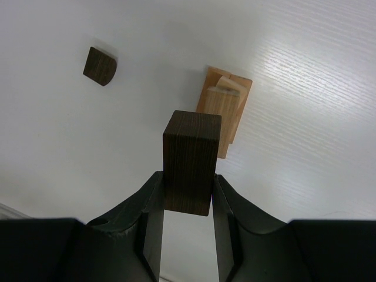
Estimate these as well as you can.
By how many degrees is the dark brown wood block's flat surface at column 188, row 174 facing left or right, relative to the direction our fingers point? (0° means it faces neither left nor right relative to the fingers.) Left by 10°
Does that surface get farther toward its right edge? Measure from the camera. No
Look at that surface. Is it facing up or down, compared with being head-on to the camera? Down
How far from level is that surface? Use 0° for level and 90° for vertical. 10°
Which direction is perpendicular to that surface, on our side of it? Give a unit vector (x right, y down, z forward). [-0.18, 0.51, -0.84]
